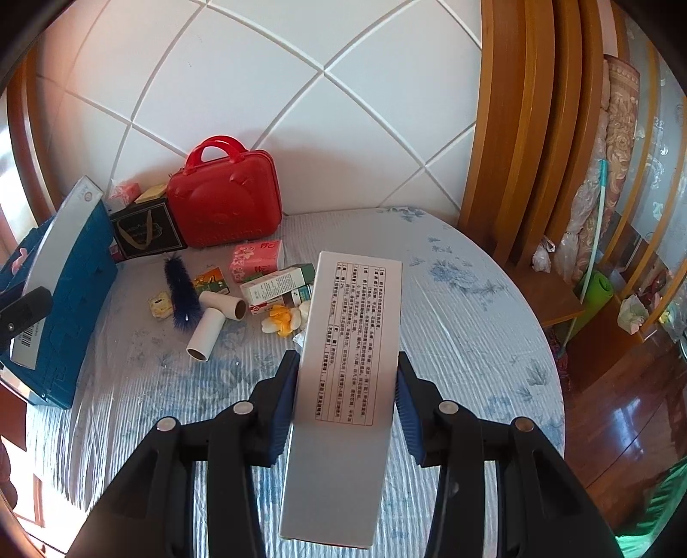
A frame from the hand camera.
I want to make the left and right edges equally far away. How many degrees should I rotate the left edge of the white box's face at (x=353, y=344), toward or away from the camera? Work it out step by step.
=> Normal (right, down, forward): (0.02, -0.43, -0.90)
Result: Turn it away from the camera by 3°
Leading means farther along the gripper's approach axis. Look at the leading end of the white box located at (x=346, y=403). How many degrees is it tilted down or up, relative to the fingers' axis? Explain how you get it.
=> Ends: upper (x=365, y=256); lower (x=323, y=544)
Axis, lower to upper (right, down, forward): (0.14, -0.91, 0.39)
Fingers: (0.00, -0.22, 0.98)
Result: Up by 55°
